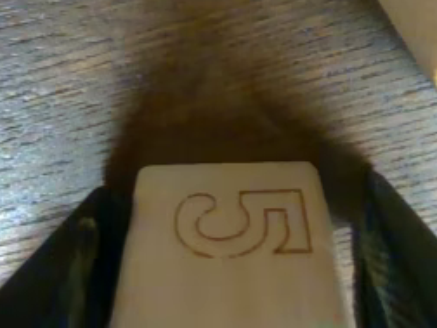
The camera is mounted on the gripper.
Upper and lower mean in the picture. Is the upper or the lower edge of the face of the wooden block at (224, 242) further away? the upper edge
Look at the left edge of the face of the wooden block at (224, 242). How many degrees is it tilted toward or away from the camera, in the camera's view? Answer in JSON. {"direction": "away", "degrees": 2}
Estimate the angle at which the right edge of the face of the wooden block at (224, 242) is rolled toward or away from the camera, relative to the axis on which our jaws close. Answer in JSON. {"direction": "toward", "degrees": 2}
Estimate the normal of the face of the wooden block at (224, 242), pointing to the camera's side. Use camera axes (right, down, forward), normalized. (-0.03, -0.72, -0.69)
